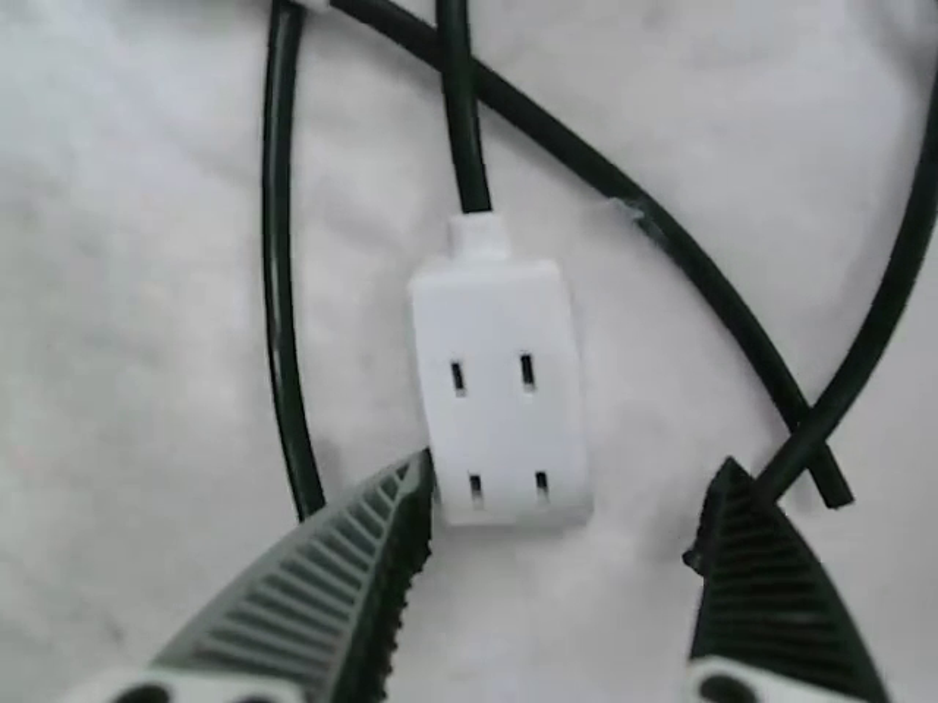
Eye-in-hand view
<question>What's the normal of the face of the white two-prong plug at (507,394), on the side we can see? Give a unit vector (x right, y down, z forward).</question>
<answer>(-0.10, 0.29, -0.95)</answer>
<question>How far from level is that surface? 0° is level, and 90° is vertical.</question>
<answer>2°.</answer>
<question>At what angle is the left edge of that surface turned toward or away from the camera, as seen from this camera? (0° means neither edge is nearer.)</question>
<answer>3° away from the camera.</answer>
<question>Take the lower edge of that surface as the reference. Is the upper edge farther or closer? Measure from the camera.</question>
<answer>Closer.</answer>
